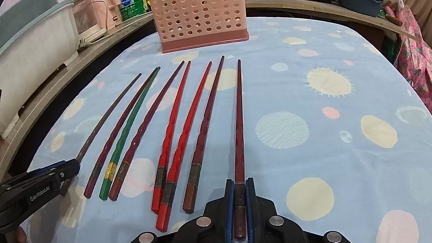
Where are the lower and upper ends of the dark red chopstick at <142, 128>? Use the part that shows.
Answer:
<111, 199> and <184, 61>
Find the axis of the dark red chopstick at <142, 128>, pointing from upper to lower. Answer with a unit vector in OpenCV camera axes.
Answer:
x=-0.17, y=0.70, z=-0.69
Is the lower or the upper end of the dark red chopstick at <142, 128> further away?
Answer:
upper
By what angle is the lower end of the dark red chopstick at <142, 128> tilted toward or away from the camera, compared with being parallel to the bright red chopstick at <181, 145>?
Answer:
2 degrees away
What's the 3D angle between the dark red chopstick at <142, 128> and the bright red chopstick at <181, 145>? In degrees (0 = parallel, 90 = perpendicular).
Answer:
2 degrees
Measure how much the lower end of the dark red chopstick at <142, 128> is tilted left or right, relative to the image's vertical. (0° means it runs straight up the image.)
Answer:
28 degrees left
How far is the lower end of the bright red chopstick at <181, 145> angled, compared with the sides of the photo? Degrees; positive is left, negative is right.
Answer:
17
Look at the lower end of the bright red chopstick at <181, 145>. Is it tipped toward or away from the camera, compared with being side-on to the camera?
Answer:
toward
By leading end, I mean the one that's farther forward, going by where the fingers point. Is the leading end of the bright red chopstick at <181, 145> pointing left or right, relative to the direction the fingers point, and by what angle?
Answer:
3 degrees right
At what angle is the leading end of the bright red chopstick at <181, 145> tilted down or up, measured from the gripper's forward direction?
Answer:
35 degrees up
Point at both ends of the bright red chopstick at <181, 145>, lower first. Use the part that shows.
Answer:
<160, 231> and <211, 61>
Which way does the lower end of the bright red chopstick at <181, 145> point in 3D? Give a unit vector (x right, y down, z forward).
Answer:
x=-0.13, y=0.69, z=-0.71
